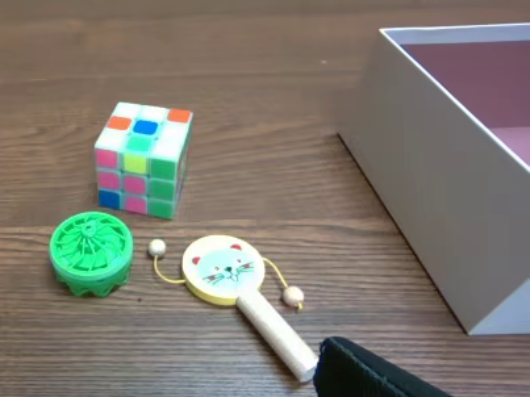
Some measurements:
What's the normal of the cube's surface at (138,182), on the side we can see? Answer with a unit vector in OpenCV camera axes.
(-0.06, 0.68, -0.73)
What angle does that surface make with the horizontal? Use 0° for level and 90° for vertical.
90°
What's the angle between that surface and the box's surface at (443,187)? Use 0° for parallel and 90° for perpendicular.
73°
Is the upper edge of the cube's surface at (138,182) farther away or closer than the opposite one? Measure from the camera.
closer
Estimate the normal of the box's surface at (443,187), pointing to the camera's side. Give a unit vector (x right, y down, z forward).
(-0.96, 0.04, -0.28)
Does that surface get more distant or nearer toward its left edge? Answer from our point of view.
more distant
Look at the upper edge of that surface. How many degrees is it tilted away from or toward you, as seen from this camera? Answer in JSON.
{"direction": "toward", "degrees": 3}
